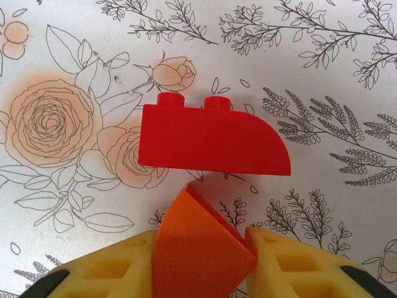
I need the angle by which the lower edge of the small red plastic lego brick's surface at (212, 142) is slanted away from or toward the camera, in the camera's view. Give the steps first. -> Normal (right, down, forward): x=0.03, y=-0.10, z=-0.99
Result: 7 deg toward
